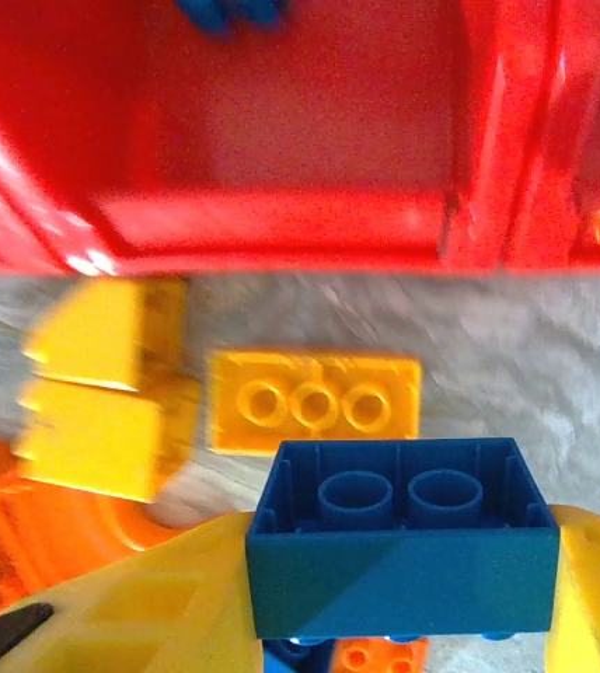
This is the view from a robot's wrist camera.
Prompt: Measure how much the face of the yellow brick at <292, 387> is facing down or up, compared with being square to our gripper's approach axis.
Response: 18° up

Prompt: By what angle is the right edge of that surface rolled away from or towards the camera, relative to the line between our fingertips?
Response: 1° towards

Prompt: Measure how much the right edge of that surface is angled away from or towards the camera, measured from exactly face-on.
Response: 11° towards

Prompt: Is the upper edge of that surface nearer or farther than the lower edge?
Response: nearer

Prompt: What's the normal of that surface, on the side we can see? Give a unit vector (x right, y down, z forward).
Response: [-0.18, 0.13, -0.97]

